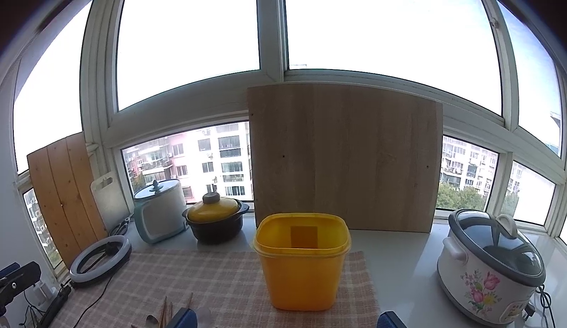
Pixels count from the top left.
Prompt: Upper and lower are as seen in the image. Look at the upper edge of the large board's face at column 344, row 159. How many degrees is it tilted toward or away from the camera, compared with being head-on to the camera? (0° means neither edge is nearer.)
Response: 4 deg toward the camera

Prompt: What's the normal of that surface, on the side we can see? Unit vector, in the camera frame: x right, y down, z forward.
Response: [-0.12, 0.10, -0.99]

